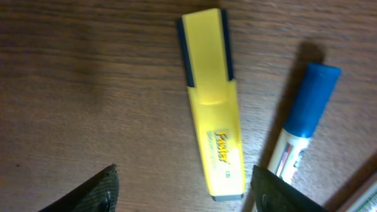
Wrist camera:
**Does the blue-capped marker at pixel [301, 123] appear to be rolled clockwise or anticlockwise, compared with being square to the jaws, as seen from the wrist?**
clockwise

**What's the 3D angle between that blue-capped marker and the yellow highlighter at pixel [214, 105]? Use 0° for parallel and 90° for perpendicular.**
20°

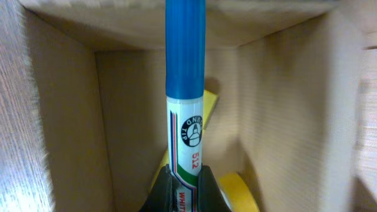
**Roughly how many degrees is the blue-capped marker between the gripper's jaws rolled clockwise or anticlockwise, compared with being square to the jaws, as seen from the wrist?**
0°

